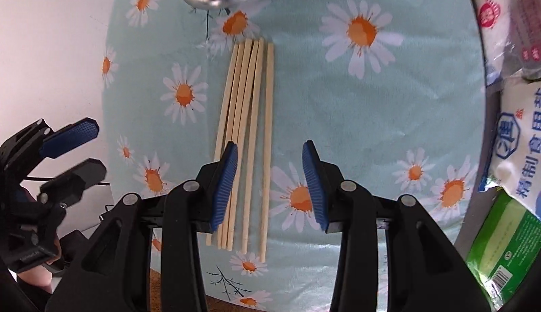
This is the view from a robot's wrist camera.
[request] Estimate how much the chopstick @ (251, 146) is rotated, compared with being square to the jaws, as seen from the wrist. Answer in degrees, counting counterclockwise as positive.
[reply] -5
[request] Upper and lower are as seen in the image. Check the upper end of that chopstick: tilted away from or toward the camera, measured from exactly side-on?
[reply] toward the camera
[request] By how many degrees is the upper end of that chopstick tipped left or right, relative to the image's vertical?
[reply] right by 5 degrees
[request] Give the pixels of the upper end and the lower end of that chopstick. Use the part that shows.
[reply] (261, 38) and (244, 253)
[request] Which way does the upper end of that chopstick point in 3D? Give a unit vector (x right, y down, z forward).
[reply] (0.09, -0.95, -0.30)
